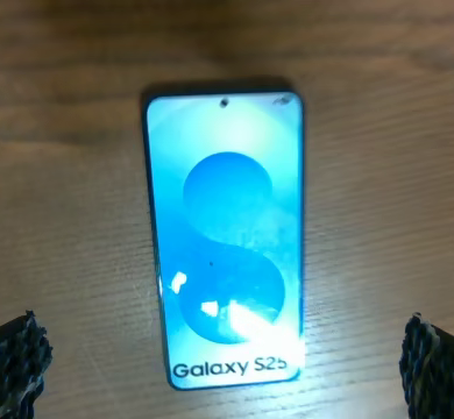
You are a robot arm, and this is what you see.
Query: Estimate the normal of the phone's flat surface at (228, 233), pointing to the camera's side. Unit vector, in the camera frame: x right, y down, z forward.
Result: (0.08, 0.22, -0.97)
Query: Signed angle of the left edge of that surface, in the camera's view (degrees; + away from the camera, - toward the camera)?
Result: -5
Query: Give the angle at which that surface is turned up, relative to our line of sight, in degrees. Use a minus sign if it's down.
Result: -16
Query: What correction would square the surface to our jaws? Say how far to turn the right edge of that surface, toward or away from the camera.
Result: turn it 5° toward the camera
